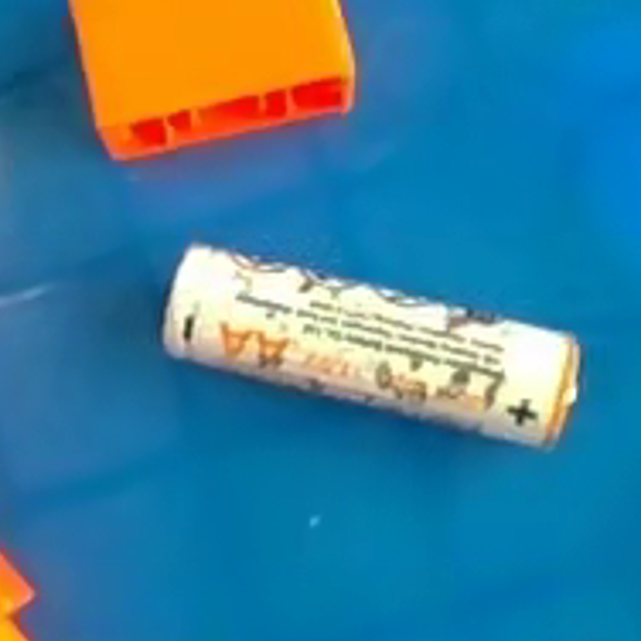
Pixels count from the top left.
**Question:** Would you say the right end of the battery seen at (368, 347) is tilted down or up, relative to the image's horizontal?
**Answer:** Down.

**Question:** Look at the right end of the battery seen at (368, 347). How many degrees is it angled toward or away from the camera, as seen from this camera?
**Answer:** Toward by 1 degree.

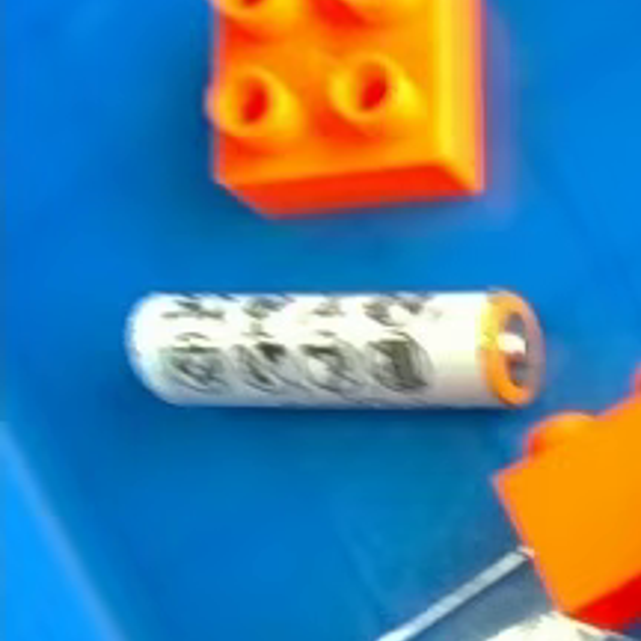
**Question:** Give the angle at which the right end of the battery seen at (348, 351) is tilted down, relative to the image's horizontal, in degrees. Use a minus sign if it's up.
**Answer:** -1

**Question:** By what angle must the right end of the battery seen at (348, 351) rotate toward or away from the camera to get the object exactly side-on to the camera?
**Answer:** Turn it away from the camera by 31 degrees.

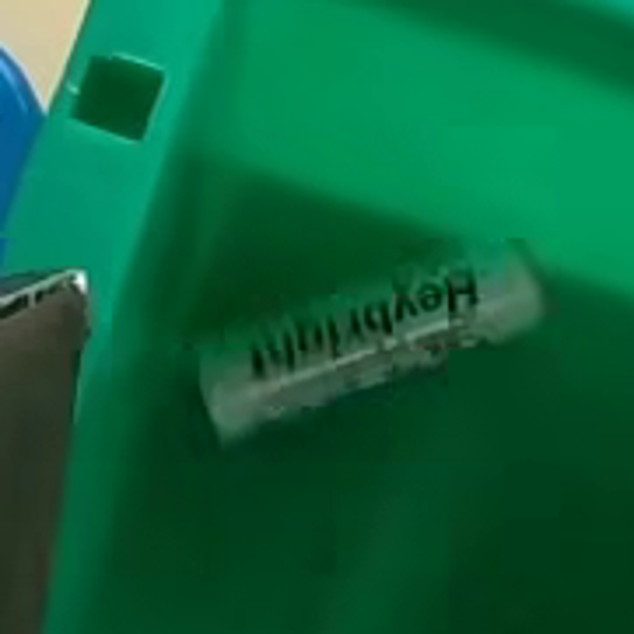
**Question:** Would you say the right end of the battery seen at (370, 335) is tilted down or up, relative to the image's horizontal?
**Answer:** Up.

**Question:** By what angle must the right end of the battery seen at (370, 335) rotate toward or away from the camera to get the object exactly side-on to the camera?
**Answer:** Turn it toward the camera by 11 degrees.

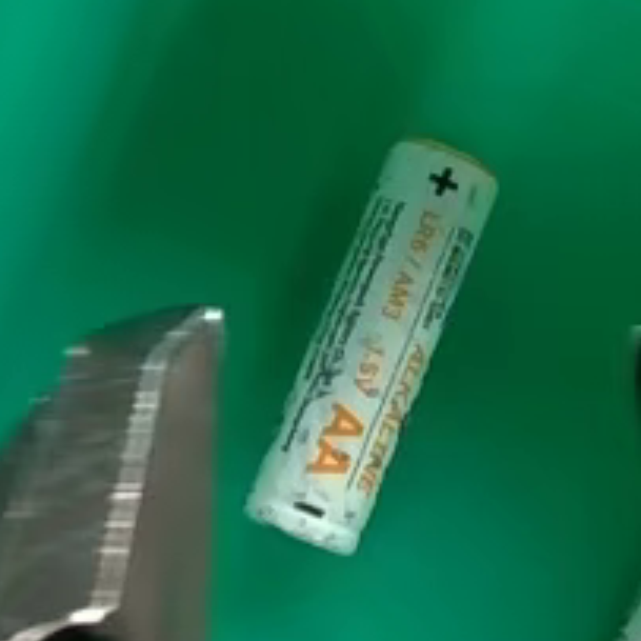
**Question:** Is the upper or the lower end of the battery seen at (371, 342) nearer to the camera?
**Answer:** Lower.

